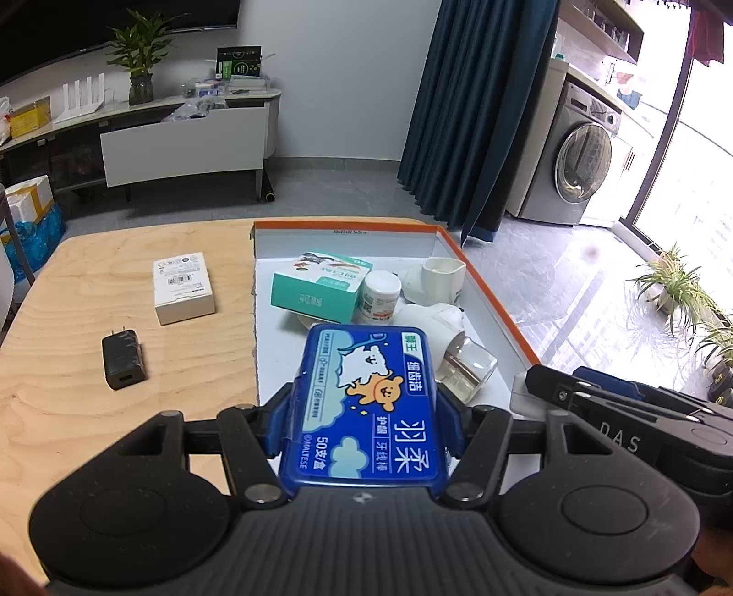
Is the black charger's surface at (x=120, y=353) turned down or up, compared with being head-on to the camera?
up
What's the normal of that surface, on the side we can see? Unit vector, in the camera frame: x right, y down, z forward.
(0.18, -0.74, -0.65)
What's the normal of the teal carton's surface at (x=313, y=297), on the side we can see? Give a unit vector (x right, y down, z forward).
(-0.14, 0.29, -0.95)
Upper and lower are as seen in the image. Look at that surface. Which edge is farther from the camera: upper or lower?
lower
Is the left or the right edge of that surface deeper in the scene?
left
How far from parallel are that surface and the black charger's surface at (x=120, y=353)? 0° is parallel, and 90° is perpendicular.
68 degrees
